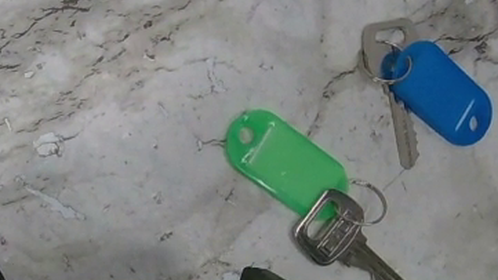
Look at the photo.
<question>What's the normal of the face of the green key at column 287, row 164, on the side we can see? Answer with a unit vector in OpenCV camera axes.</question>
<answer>x=0.45, y=-0.08, z=-0.89</answer>
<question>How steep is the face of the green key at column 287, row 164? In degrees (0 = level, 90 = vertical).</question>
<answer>3°</answer>
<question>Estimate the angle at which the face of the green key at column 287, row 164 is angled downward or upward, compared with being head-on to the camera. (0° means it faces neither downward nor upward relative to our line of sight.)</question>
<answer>2° upward</answer>
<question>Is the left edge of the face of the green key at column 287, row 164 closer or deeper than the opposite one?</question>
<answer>closer</answer>
